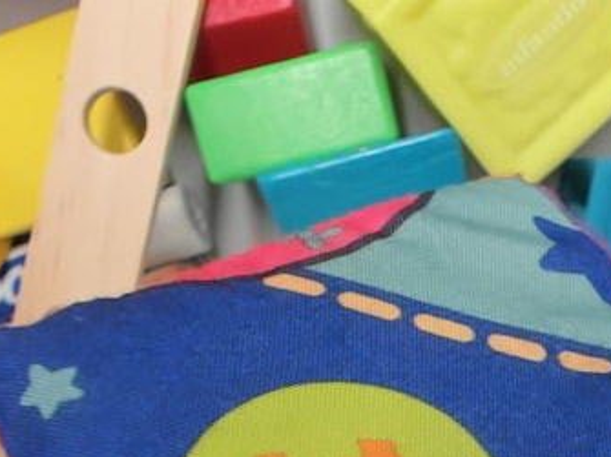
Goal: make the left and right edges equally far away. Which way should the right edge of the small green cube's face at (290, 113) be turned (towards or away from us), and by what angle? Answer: turn it away from us by 6°
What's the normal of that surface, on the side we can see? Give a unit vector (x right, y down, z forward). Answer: (-0.09, 0.01, -1.00)
